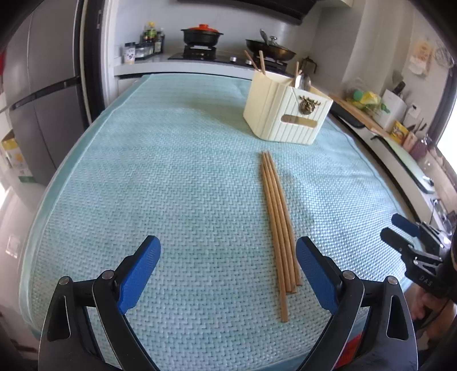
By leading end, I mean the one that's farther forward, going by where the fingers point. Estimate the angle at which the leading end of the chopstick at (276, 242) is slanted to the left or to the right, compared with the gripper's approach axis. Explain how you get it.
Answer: Ends: upper (261, 161); lower (284, 322)
Axis, lower to upper (right, down, forward): (0.00, -0.72, 0.69)
Fingers: (-0.02, -0.25, 0.97)
Result: 1 deg right
